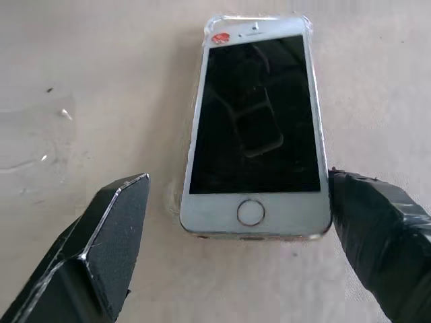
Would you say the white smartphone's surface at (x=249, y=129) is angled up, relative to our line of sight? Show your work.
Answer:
Normal (right, down, forward): (-0.22, -0.46, -0.86)
Result: yes
